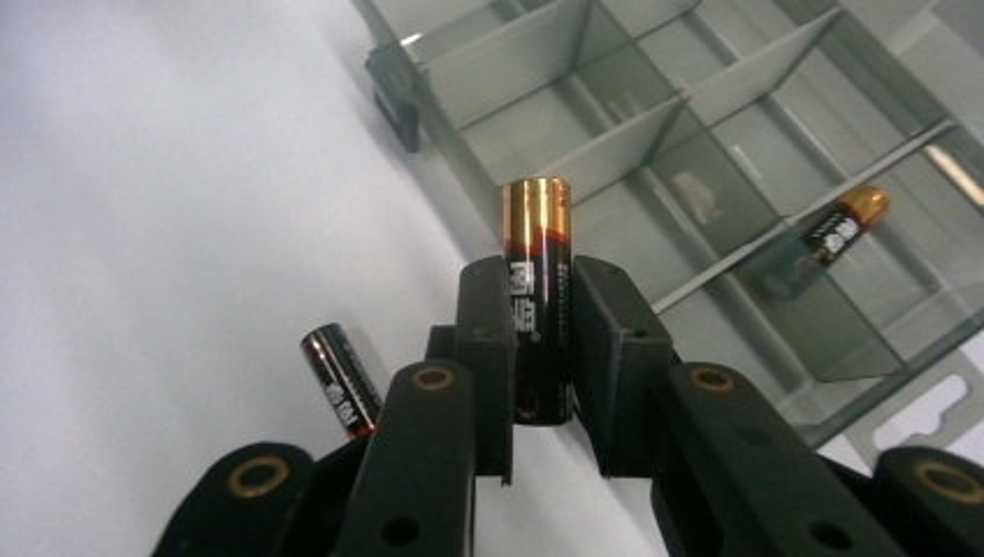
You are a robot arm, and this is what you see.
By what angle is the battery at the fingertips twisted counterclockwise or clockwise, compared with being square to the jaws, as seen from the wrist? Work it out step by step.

Ends: upper [532, 178]; lower [546, 423]
Axis, lower to upper (right, down, forward): x=-0.05, y=-0.99, z=0.10
Fingers: x=-0.01, y=-0.31, z=0.95
Result: counterclockwise by 3°

